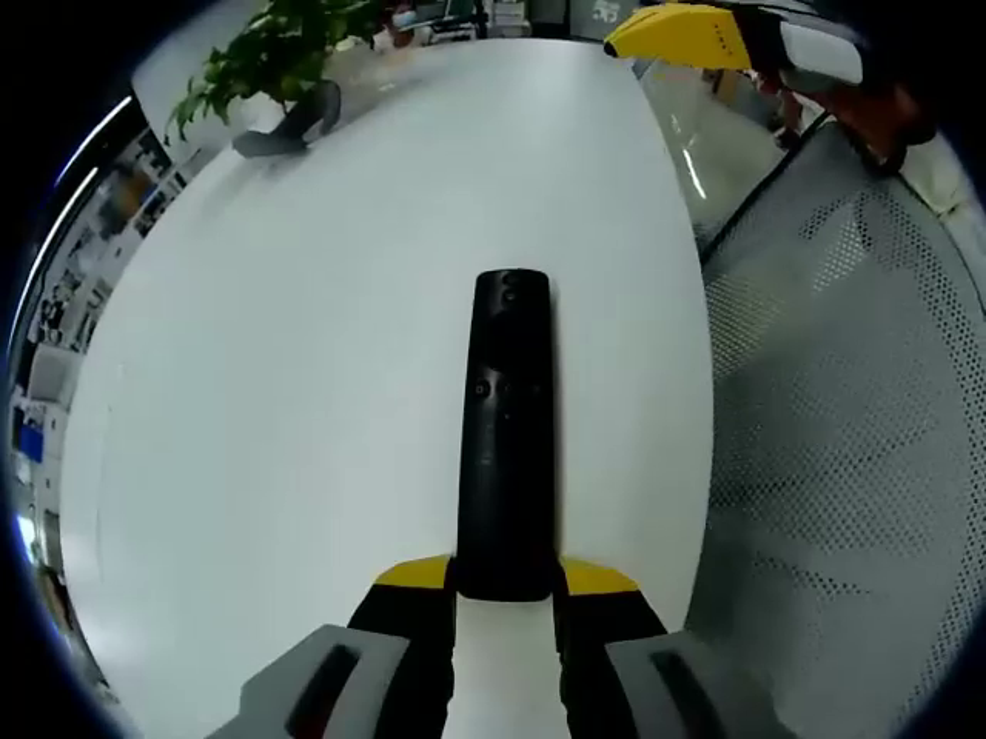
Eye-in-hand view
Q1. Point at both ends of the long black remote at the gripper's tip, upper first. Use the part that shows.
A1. (516, 269) and (499, 600)

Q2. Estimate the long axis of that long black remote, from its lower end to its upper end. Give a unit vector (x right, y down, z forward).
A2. (0.06, -0.94, 0.33)

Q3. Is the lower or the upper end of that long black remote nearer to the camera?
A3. lower

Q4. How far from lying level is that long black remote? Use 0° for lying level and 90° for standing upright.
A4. 6 degrees

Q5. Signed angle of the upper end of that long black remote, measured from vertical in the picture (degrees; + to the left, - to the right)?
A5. -3

